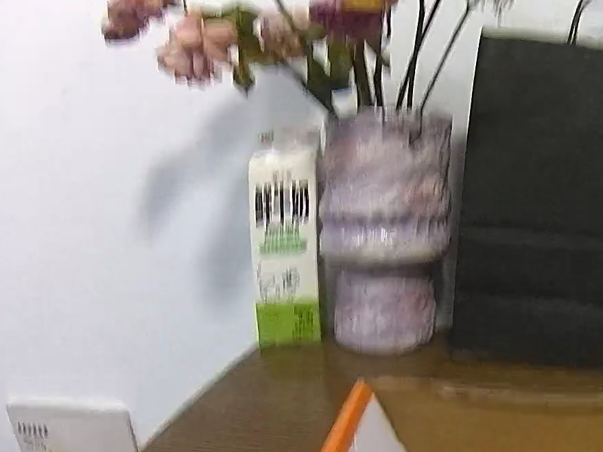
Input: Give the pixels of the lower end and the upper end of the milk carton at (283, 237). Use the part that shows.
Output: (289, 343) and (284, 131)
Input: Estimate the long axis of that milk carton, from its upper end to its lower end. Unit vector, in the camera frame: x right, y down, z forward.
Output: [0.05, 1.00, 0.08]
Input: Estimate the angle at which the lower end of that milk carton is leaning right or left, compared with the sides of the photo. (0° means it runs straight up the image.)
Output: 1° right
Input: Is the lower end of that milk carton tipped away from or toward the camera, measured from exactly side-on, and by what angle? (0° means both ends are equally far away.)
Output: 6° away from the camera
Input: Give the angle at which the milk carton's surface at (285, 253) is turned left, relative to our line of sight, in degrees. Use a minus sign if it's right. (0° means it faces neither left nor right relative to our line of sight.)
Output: 12
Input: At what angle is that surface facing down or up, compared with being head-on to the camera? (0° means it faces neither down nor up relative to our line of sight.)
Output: 9° down
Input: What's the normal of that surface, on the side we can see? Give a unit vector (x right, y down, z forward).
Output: [-0.18, 0.09, -0.98]
